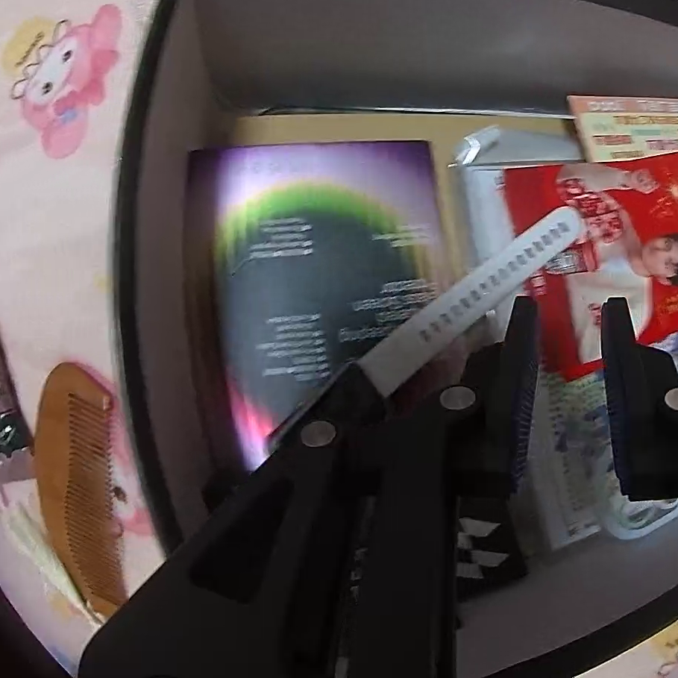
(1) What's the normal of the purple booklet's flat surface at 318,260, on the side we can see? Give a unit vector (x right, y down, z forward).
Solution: [0.02, -0.04, -1.00]
